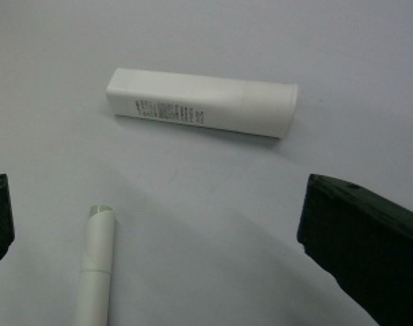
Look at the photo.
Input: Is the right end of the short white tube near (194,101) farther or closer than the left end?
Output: Closer
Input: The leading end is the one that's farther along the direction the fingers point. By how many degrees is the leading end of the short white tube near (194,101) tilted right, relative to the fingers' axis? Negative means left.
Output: -65
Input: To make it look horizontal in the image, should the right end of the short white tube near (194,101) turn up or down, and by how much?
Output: Turn it 7 degrees up
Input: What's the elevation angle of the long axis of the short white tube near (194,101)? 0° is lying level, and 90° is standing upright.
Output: 2 degrees
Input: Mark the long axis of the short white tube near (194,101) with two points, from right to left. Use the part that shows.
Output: (292,113) and (106,90)
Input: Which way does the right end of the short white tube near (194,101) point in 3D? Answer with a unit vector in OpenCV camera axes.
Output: x=0.97, y=0.20, z=-0.12
